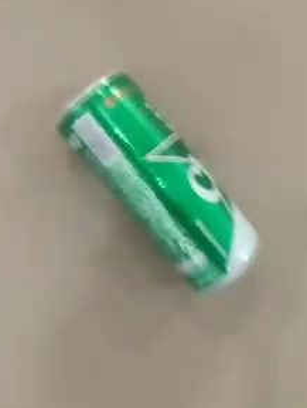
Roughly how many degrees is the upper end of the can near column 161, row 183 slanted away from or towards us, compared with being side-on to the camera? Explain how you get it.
Ends: upper column 83, row 90; lower column 239, row 277
Axis, lower to upper (right, down, forward): x=-0.64, y=-0.76, z=-0.07
Result: 3 deg towards us
